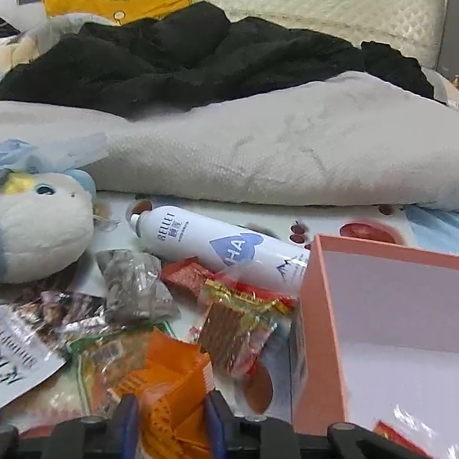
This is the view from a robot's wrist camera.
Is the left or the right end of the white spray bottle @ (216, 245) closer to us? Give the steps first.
Ends: left (125, 217); right (305, 275)
Axis, right to left (right, down, forward): x=-0.91, y=-0.27, z=0.32
Result: right
